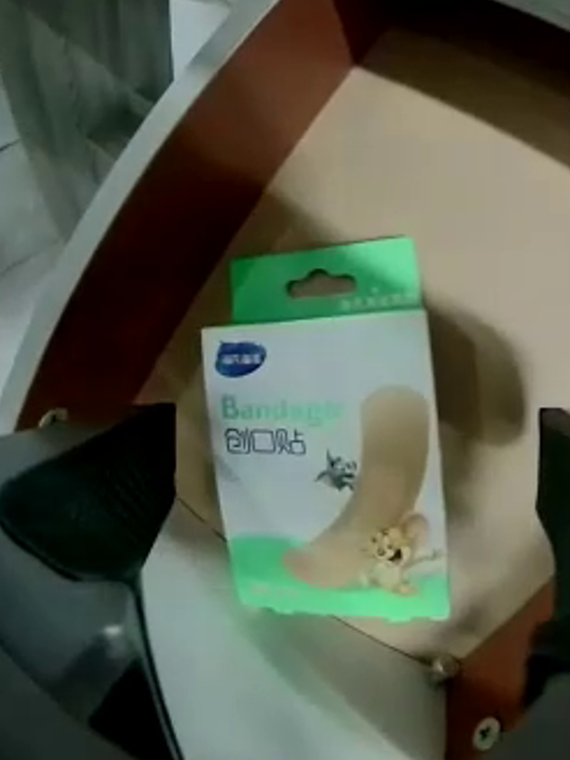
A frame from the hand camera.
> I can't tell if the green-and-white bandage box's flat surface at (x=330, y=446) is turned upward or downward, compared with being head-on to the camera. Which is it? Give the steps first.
Normal (right, down, forward): x=-0.30, y=0.19, z=-0.93
Result: Down.
